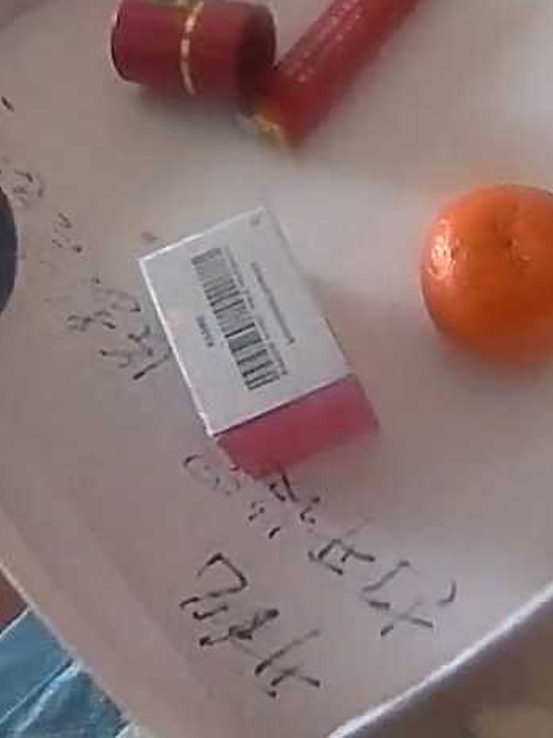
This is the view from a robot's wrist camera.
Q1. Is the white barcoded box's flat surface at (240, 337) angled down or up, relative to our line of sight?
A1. Up.

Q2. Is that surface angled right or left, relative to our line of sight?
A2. Left.

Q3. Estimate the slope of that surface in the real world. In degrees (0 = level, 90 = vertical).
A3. 2 deg.

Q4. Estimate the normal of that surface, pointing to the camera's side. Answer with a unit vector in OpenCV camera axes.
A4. (-0.24, -0.40, -0.88)

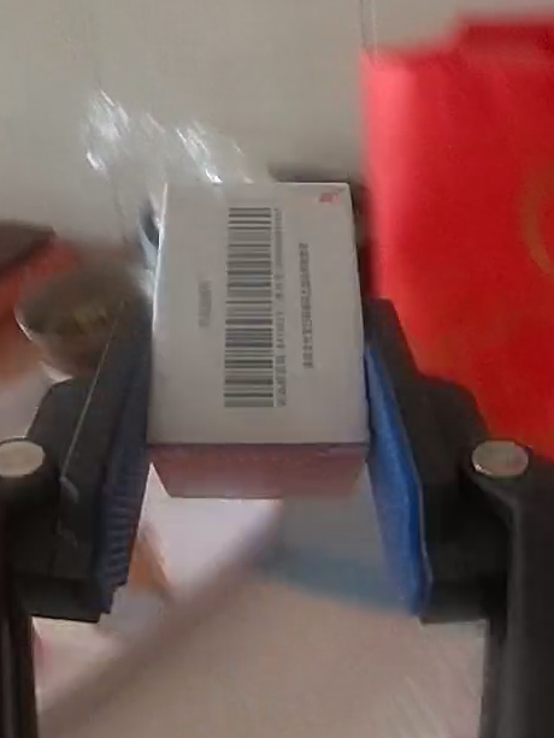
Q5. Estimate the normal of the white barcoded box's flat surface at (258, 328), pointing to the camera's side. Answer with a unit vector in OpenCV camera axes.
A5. (0.04, -0.42, -0.91)

